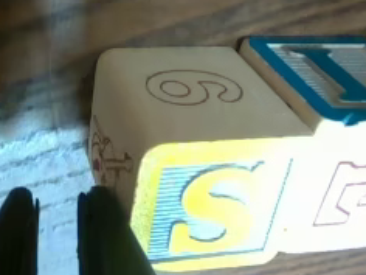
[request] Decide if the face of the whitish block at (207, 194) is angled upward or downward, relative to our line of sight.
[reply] down
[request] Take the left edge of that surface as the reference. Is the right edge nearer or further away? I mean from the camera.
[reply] further away
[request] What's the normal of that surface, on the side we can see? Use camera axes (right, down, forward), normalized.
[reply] x=0.35, y=0.55, z=-0.76
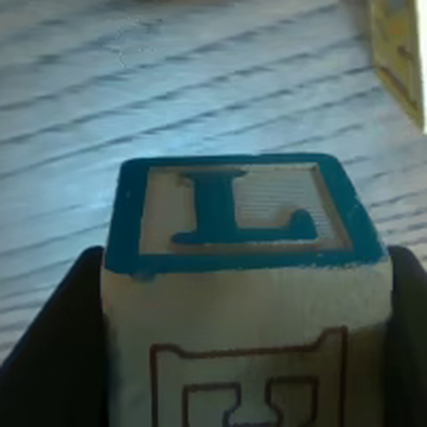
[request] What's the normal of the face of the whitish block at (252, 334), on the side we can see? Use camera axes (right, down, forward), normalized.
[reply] x=0.04, y=0.41, z=-0.91
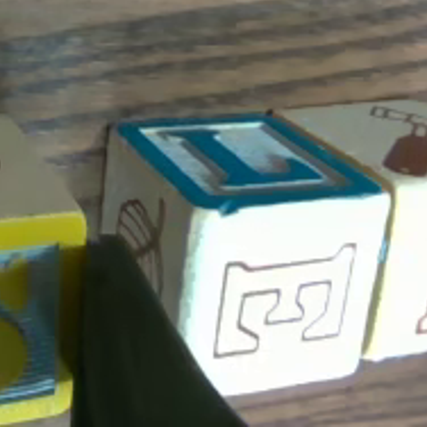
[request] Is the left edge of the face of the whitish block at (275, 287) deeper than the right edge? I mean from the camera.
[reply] nope
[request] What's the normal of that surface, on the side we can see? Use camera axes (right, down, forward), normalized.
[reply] x=0.50, y=0.44, z=-0.74
